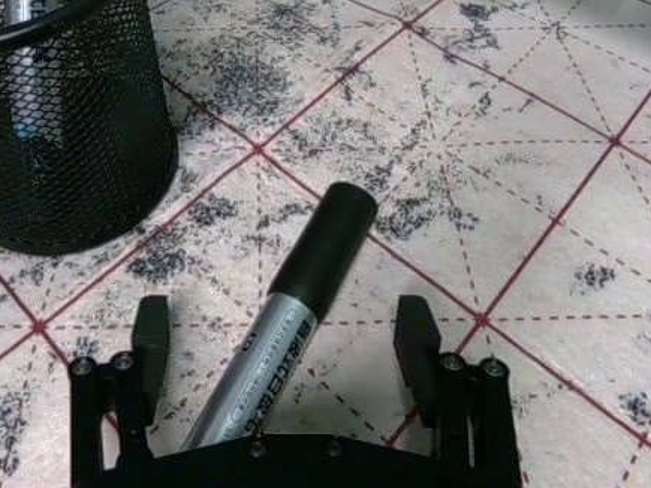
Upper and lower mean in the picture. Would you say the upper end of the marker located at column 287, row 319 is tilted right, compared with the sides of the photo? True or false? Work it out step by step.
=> Ends: upper column 360, row 189; lower column 204, row 466
Result: true
